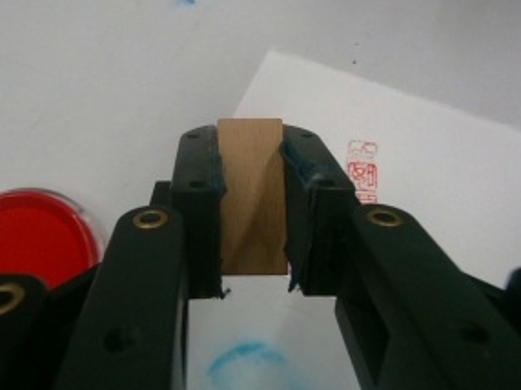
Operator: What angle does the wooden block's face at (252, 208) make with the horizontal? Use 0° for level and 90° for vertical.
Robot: 23°
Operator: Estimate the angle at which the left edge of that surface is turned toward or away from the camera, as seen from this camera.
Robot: Toward the camera by 6°
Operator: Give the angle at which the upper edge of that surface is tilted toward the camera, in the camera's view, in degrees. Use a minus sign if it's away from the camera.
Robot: 5
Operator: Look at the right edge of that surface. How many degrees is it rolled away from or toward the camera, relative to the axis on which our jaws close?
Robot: Away from the camera by 2°
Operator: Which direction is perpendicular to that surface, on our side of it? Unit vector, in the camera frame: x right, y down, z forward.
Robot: x=0.13, y=0.05, z=-0.99
